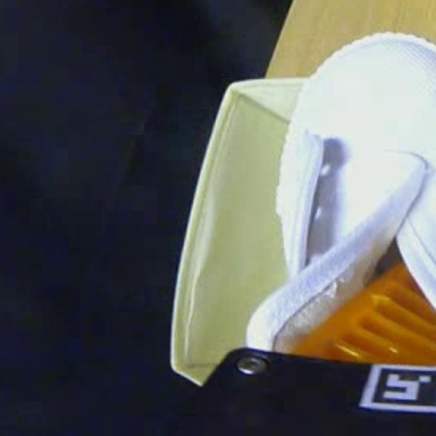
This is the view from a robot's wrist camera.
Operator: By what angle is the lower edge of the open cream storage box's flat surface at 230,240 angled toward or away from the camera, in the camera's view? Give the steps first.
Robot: Normal (right, down, forward): x=0.54, y=0.08, z=-0.84
Result: 8 degrees away.
